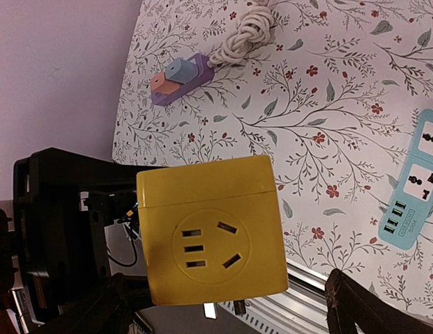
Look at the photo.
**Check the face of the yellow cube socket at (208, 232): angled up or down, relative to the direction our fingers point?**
up

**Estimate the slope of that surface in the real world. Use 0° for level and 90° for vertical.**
39°

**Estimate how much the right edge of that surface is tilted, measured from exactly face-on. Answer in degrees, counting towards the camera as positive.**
5

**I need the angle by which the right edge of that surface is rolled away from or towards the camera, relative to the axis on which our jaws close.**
towards the camera by 1°

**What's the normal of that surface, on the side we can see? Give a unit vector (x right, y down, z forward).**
[-0.06, -0.16, -0.98]

